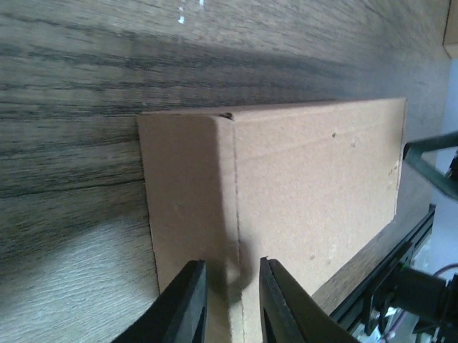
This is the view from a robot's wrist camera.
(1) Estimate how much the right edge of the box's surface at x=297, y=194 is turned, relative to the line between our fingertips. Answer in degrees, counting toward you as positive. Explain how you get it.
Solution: Normal (right, down, forward): (0.69, 0.13, -0.71)
Line between the fingertips: (1.00, -0.01, -0.02)
Result: -45
